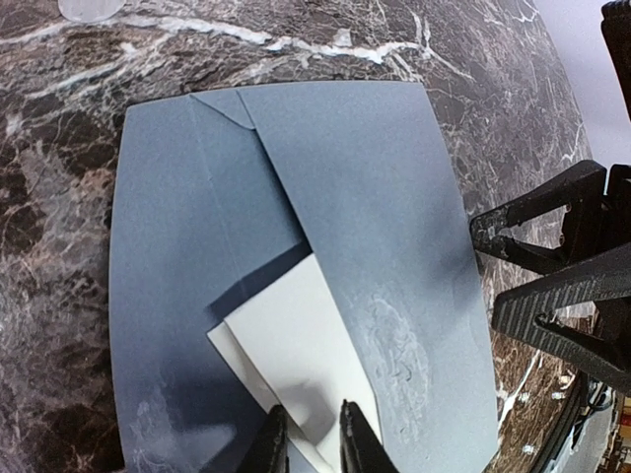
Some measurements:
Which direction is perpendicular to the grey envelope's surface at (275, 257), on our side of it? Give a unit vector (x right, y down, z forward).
(0.54, -0.09, -0.84)

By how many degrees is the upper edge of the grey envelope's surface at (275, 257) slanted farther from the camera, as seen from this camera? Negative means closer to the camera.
2

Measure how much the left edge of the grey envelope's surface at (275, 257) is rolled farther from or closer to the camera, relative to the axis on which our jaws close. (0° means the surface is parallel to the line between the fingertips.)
32 deg closer

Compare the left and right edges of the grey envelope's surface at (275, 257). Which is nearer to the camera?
left

